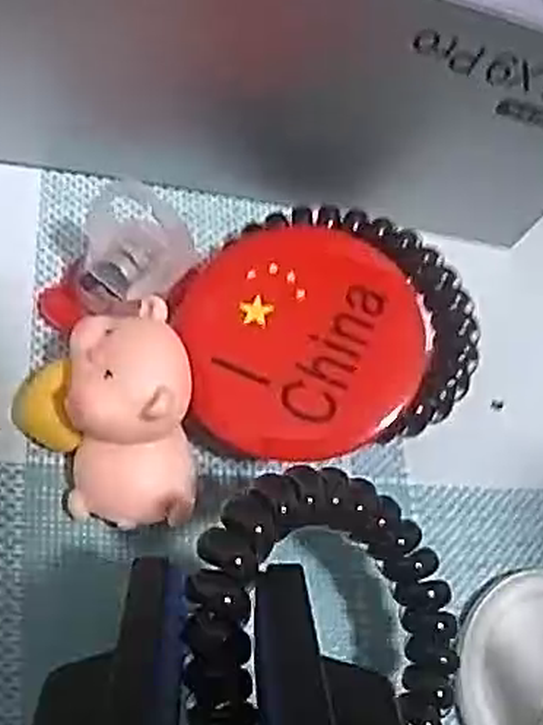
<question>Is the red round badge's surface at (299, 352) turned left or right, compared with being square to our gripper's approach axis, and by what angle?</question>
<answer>5 degrees left</answer>
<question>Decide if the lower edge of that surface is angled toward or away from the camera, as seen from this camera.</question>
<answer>toward</answer>
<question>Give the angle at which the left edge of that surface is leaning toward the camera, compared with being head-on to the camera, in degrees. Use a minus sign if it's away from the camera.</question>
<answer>3</answer>
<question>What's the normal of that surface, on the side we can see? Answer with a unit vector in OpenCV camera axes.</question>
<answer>(0.02, -0.37, -0.93)</answer>
